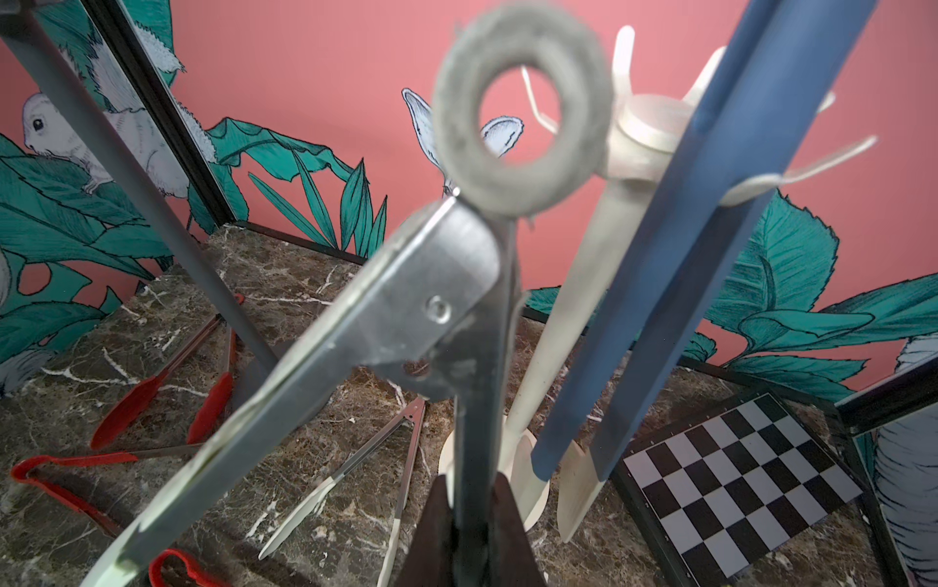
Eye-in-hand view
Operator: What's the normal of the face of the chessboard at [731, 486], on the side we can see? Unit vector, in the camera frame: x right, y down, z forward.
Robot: (0.05, -0.67, -0.74)
